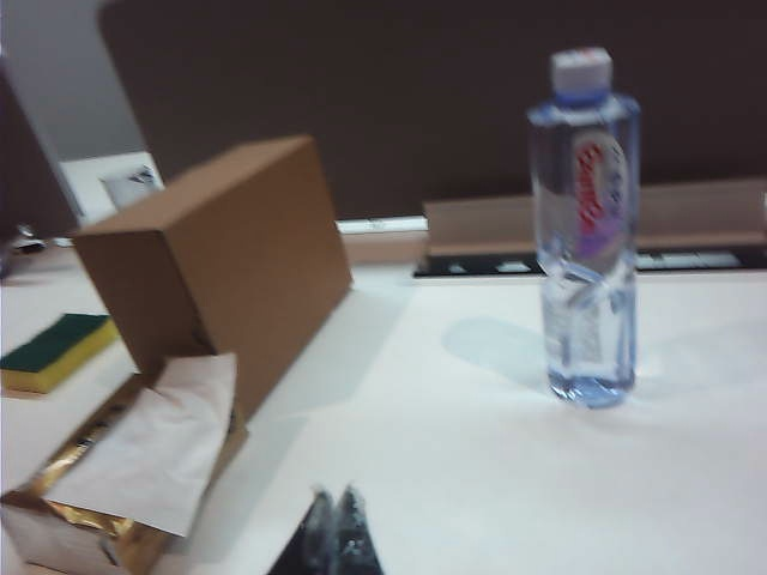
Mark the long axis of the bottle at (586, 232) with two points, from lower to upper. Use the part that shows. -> (595, 407) and (578, 48)
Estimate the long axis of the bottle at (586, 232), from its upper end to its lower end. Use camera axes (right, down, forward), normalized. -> [0.21, 0.87, 0.45]
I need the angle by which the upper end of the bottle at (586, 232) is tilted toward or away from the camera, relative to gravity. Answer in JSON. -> {"direction": "none", "degrees": 0}
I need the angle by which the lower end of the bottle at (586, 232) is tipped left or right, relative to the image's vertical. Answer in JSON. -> {"direction": "right", "degrees": 3}
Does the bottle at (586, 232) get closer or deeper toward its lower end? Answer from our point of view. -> deeper
